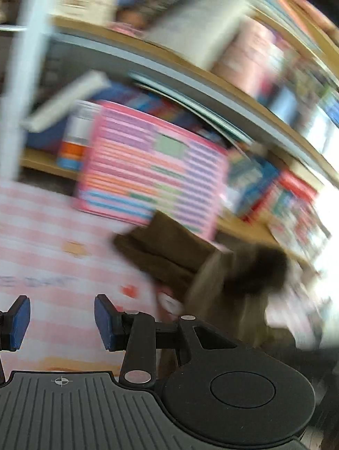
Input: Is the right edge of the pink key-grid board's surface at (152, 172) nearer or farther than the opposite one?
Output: farther
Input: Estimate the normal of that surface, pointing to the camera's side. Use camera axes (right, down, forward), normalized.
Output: [0.48, 0.17, -0.86]
